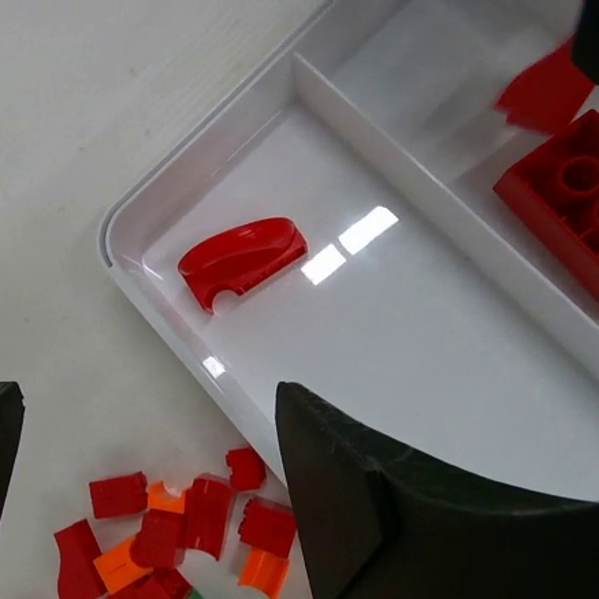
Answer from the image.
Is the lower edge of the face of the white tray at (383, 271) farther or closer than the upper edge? closer
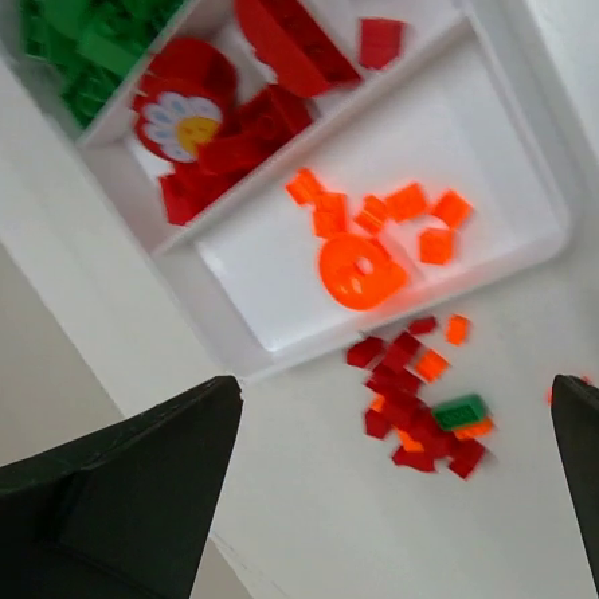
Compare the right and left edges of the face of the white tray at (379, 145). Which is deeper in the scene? left
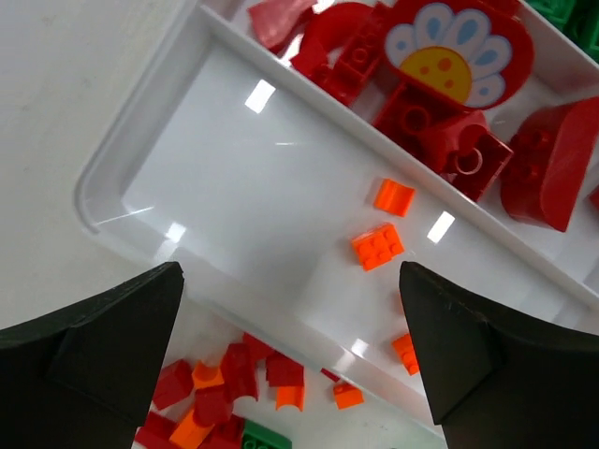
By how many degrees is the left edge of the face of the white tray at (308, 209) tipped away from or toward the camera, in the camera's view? toward by 4 deg
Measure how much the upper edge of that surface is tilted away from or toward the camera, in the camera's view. toward by 6 deg
